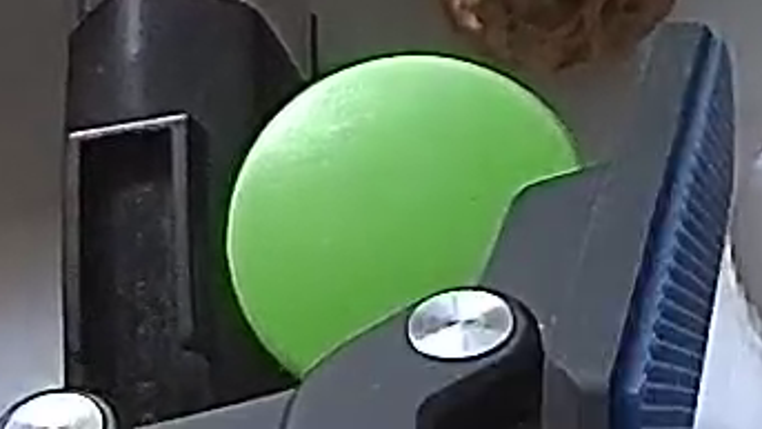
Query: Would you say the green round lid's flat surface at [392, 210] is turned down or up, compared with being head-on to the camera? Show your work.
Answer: Normal (right, down, forward): [-0.20, -0.34, -0.92]
Result: Up.
